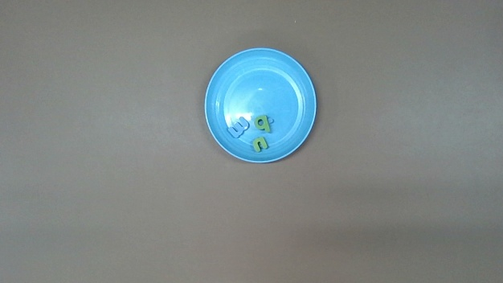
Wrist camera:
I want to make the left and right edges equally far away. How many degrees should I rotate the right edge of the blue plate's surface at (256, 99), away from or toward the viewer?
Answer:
Turn it away from the viewer by 3°
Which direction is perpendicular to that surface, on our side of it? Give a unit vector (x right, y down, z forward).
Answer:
x=-0.08, y=-0.04, z=-1.00
